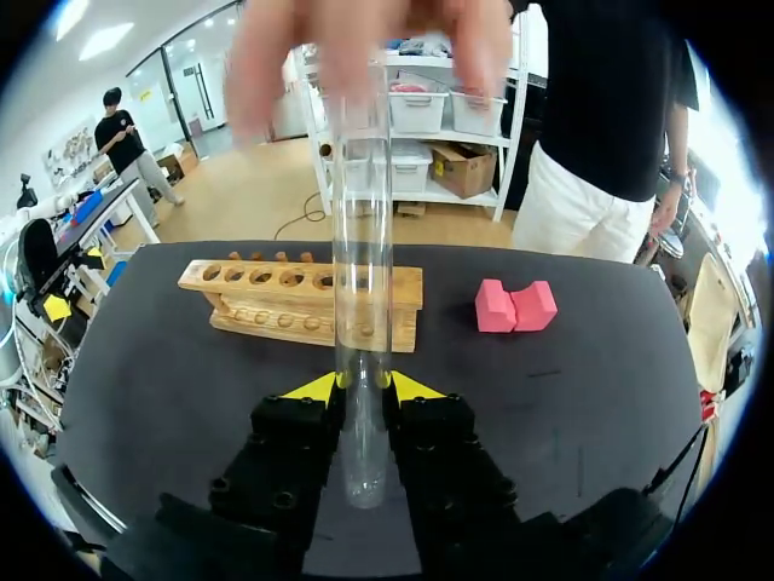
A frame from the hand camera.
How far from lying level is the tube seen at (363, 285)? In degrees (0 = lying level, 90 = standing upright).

40°.

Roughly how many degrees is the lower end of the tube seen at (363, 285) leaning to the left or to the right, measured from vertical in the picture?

Right by 1°.

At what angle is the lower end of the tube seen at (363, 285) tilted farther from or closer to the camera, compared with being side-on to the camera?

Farther by 3°.

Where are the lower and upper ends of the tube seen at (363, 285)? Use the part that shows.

(368, 507) and (363, 63)

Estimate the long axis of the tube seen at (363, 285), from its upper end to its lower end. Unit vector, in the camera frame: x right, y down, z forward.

[0.01, 1.00, 0.04]

